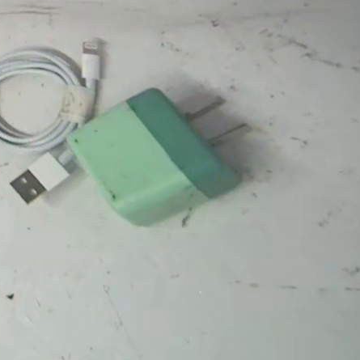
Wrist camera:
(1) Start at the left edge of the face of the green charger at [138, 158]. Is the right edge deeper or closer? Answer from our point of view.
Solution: Closer
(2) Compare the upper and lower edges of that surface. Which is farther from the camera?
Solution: The upper edge
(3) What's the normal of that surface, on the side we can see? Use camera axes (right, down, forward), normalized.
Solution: (-0.29, -0.26, -0.92)
